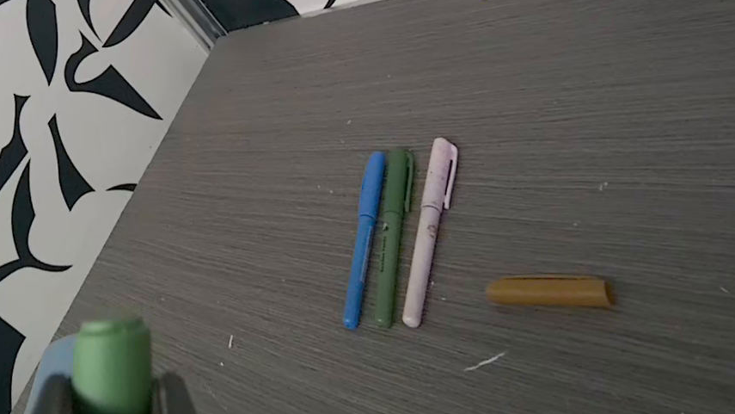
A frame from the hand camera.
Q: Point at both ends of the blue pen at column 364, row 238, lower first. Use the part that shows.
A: column 349, row 329 and column 377, row 151
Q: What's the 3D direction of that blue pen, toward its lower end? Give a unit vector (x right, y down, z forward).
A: [-0.17, 0.84, -0.51]
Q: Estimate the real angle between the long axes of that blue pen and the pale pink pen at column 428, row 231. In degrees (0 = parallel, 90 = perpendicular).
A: 6 degrees
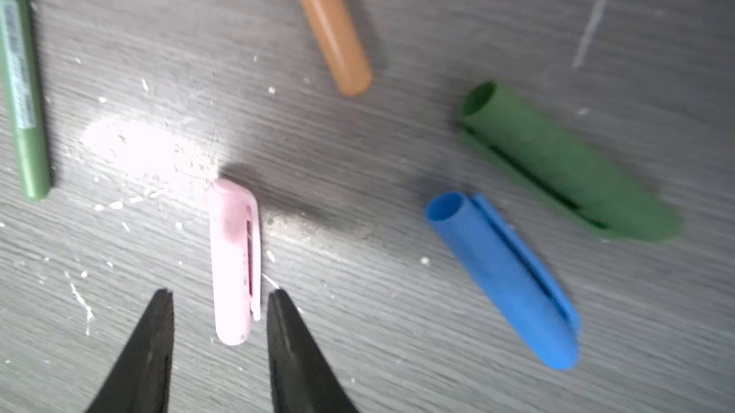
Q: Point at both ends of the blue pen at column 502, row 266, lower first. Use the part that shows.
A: column 582, row 362 and column 442, row 193
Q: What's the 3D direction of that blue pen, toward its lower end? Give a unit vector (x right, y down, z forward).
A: [0.57, 0.67, 0.47]
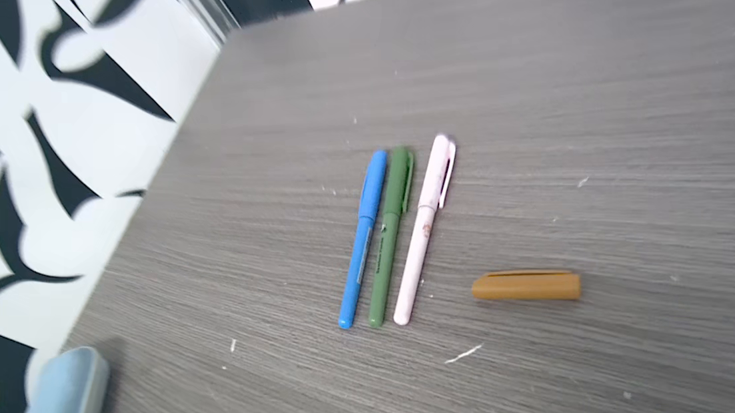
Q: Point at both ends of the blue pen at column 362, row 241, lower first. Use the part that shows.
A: column 344, row 328 and column 380, row 150
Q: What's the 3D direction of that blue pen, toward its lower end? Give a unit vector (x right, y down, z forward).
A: [-0.18, 0.84, -0.52]
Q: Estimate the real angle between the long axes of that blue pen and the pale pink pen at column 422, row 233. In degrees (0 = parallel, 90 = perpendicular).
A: 6 degrees
